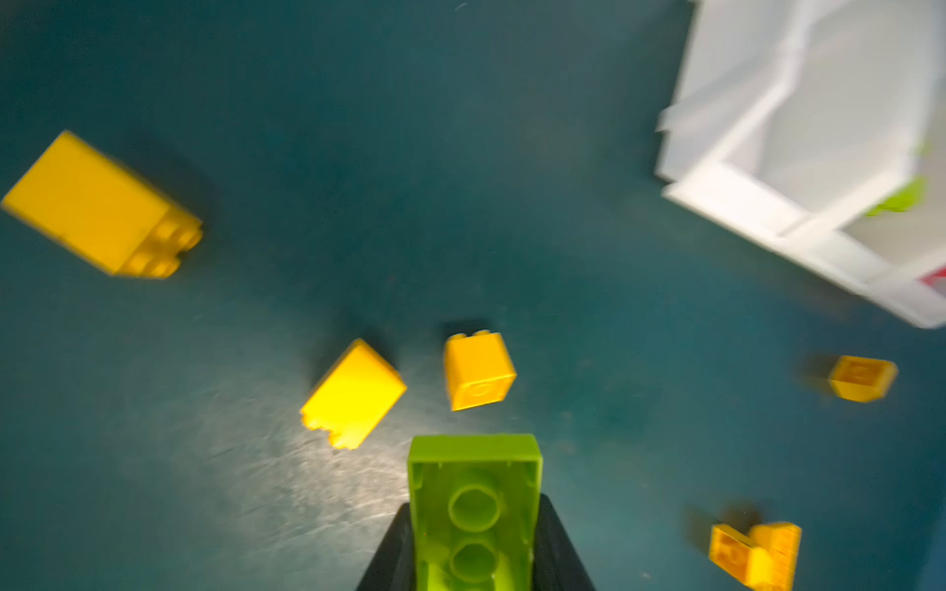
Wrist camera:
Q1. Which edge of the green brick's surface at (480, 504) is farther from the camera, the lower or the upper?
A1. Lower

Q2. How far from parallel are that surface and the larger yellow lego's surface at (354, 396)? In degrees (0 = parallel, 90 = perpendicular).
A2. 23 deg

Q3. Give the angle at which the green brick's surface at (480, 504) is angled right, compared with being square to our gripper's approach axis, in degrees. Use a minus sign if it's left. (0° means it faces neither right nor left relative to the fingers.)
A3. -1

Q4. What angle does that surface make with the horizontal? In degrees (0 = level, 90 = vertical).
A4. 20 deg

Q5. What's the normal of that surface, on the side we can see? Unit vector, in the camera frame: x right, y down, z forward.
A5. (-0.01, 0.14, -0.99)

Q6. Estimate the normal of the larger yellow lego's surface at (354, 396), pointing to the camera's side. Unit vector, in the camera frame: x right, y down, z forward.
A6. (0.37, 0.01, -0.93)

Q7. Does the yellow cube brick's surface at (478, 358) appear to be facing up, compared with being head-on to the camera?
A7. Yes

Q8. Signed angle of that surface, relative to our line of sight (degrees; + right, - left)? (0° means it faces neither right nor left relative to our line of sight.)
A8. 16

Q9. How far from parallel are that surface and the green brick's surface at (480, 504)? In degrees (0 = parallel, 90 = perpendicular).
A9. 46 deg

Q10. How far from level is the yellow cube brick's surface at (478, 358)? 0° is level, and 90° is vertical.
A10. 39 deg

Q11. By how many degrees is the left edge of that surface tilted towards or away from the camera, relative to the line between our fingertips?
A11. Towards by 13 deg

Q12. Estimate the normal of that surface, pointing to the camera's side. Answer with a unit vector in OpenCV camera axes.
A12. (0.23, -0.58, -0.78)

